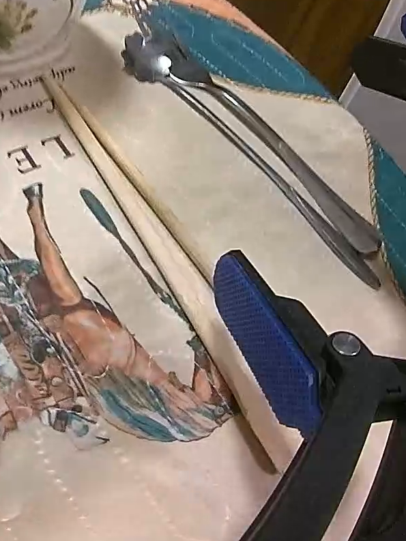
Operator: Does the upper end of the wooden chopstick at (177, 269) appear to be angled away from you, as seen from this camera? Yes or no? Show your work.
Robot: Ends: upper (51, 70); lower (289, 467)
Axis, lower to upper (right, down, forward): (-0.53, -0.82, 0.21)
Result: Yes.
